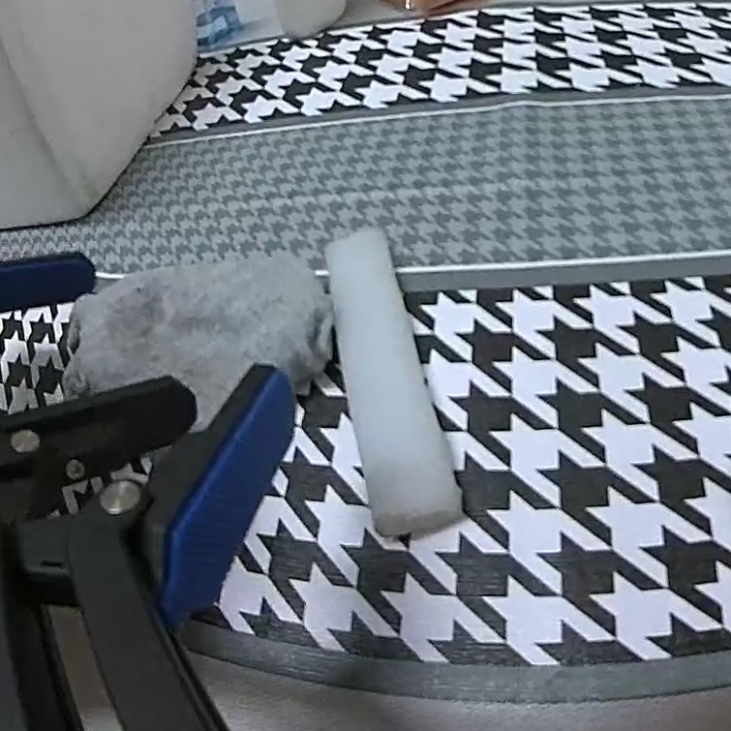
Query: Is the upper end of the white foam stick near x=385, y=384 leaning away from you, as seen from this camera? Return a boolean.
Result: true
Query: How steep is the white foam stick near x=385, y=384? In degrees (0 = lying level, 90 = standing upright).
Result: 0°
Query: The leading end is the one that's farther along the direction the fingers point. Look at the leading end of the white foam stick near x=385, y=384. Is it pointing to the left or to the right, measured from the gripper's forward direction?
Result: to the left
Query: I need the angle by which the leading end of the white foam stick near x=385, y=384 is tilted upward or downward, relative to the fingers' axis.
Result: upward by 24°
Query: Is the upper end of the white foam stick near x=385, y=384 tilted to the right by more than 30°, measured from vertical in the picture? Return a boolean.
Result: false
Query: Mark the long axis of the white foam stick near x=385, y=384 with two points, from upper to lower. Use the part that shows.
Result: x=353, y=232 and x=424, y=532
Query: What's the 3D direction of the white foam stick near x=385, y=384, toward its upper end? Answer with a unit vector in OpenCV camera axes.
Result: (-0.15, -0.78, 0.61)
